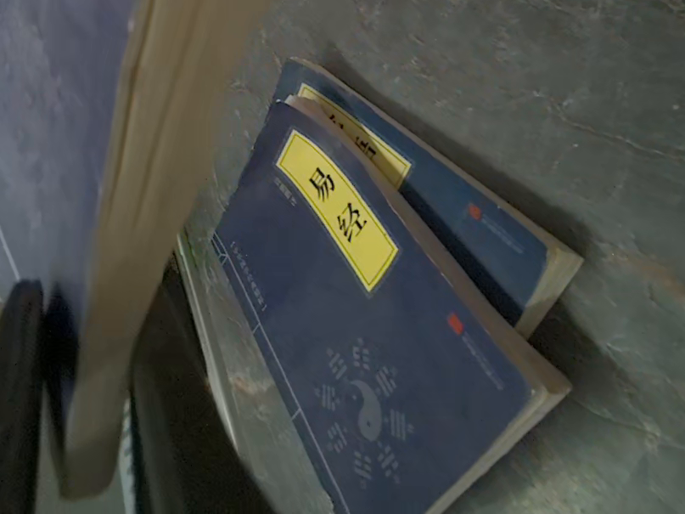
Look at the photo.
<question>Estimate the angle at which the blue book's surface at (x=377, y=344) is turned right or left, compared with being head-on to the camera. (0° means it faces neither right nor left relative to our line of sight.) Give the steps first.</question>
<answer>Normal (right, down, forward): (-0.71, -0.10, -0.70)
Result: Left by 43 degrees</answer>
